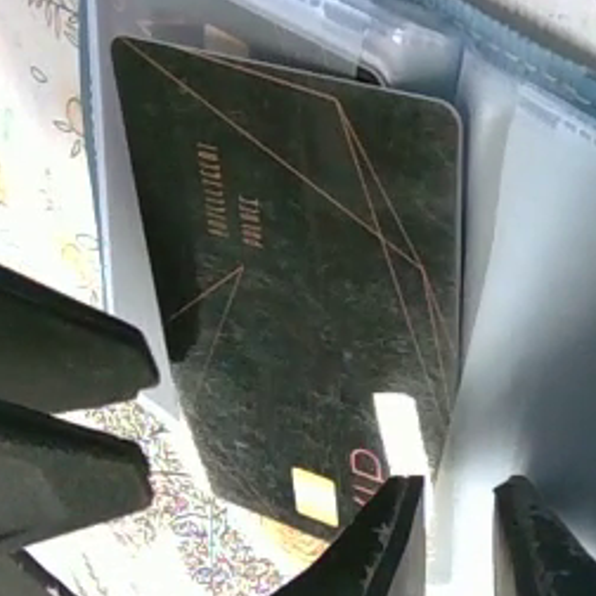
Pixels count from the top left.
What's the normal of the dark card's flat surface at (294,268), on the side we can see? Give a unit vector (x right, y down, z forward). (-0.61, 0.47, -0.64)
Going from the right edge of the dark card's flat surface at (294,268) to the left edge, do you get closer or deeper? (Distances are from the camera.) Deeper.
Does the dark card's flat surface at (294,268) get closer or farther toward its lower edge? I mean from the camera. Farther.
